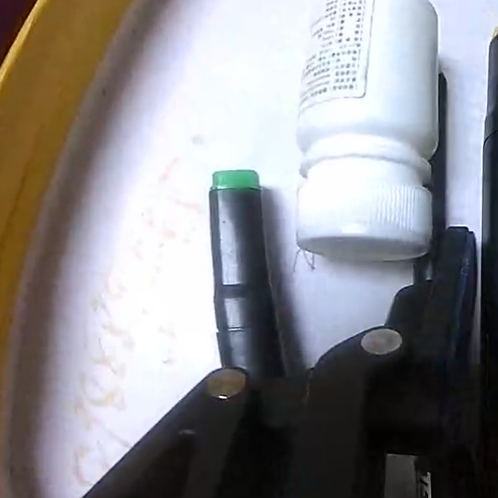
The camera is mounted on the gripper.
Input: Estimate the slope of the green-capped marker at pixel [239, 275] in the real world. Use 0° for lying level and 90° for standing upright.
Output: 2 degrees
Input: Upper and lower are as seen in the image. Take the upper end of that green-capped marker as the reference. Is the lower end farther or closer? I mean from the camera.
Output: Closer
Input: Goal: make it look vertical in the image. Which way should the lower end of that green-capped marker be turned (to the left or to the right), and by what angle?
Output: Turn it left by 7 degrees
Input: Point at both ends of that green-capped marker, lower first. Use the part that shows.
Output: [256, 379] and [231, 170]
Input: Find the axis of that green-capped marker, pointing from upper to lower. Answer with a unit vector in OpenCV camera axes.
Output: (0.08, 0.98, -0.20)
